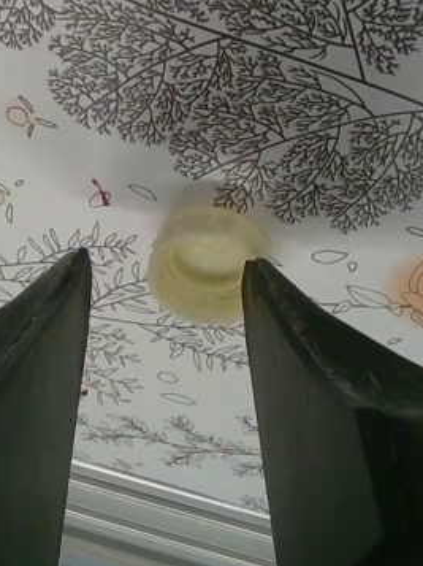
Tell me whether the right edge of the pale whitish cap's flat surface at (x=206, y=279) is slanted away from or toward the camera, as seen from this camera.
Toward
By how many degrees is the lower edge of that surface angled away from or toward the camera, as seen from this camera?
Away by 42 degrees
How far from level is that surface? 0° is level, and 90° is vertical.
3 degrees
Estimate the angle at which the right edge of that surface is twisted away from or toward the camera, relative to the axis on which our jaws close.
Toward by 12 degrees
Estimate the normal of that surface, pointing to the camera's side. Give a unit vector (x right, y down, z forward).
x=-0.17, y=0.67, z=-0.72
